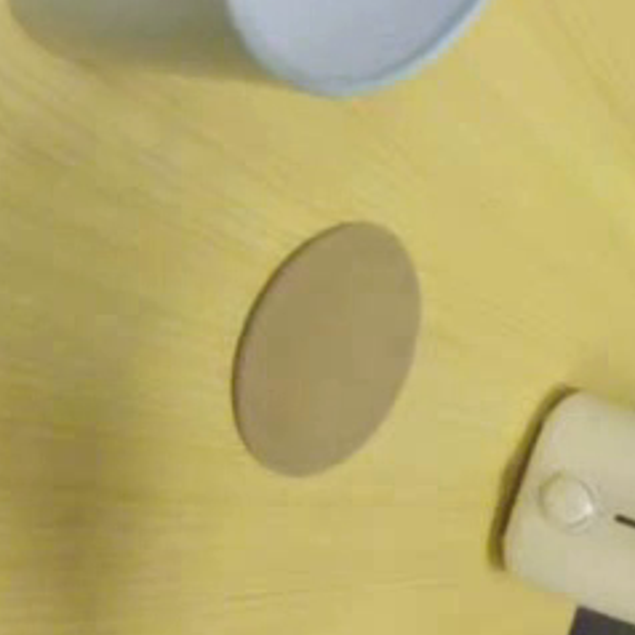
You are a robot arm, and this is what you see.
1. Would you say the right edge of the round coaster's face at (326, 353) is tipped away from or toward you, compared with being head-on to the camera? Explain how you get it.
Normal (right, down, forward): (0.74, 0.32, -0.59)
Result: Away.
